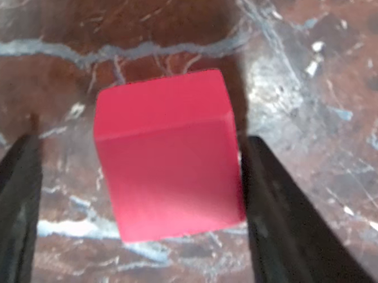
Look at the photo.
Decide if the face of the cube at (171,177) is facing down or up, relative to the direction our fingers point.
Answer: up
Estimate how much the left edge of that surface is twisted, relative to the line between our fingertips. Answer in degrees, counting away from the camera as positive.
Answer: 3
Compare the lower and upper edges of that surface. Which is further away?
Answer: lower
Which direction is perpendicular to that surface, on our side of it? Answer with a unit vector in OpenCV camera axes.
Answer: x=0.06, y=0.66, z=-0.75
